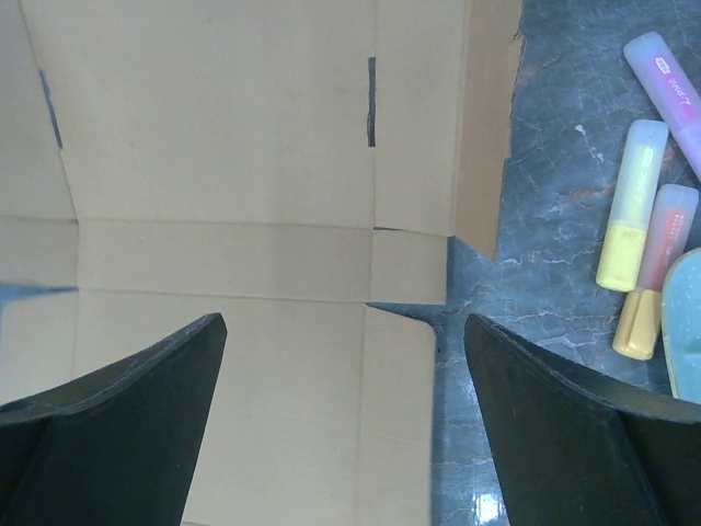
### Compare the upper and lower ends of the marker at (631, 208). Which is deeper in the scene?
Upper.

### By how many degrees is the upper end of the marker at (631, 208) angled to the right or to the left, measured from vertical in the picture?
12 degrees right.

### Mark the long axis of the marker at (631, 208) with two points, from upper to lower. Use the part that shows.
(650, 119) and (614, 290)

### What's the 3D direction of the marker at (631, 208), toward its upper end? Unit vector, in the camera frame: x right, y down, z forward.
(0.27, -0.96, 0.09)

